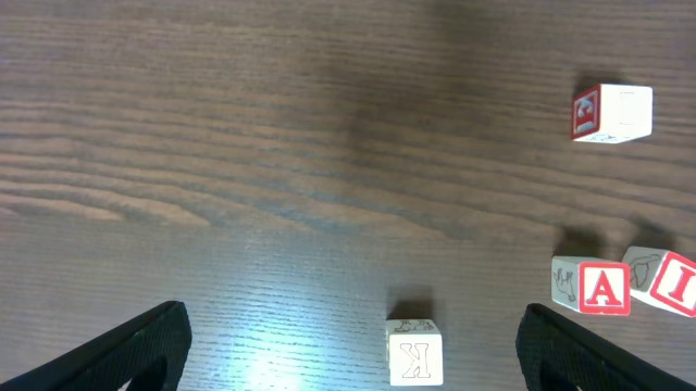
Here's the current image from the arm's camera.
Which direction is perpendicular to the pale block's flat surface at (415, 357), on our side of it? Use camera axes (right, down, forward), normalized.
x=-0.05, y=-0.08, z=-1.00
